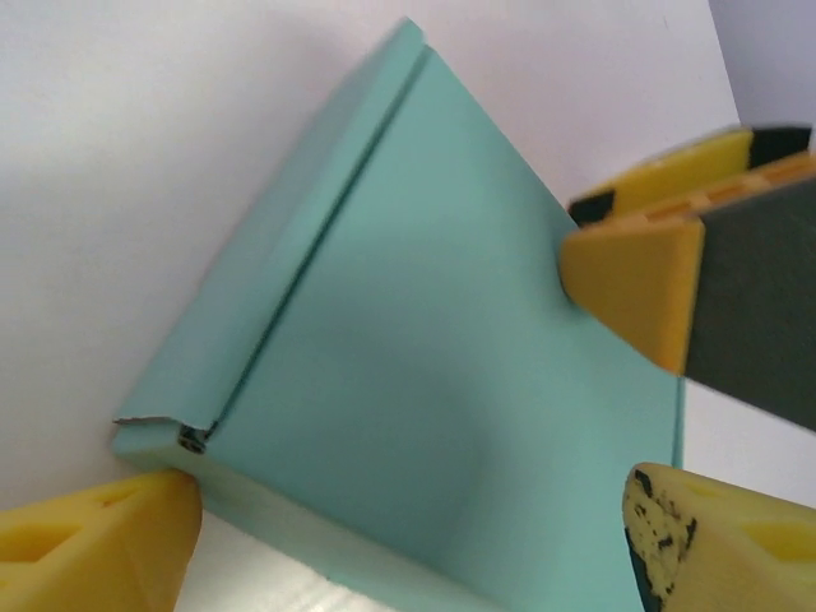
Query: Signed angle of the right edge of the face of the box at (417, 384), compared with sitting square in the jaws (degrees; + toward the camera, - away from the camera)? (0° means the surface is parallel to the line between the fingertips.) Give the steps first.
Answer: Normal (right, down, forward): (0.64, -0.17, -0.75)
Line between the fingertips: (1.00, 0.00, -0.01)
Result: -41
